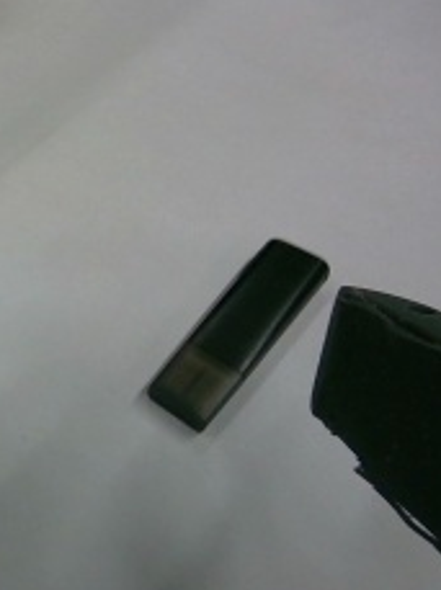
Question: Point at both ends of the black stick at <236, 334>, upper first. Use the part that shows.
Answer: <307, 250> and <169, 413>

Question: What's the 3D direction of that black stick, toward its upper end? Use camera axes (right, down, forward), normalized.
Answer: x=0.51, y=-0.61, z=0.61

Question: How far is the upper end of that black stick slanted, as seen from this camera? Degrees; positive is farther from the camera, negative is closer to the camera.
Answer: 37

